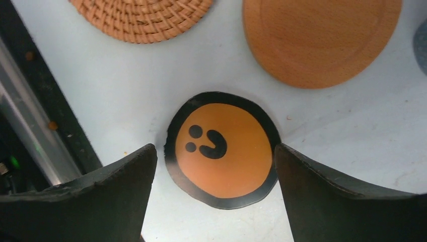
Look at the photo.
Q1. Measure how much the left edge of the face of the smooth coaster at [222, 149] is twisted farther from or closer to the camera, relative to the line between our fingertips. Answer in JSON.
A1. {"direction": "none", "degrees": 0}

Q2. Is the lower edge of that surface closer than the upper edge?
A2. no

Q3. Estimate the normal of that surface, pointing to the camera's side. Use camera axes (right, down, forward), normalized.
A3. (-0.01, 0.30, -0.96)

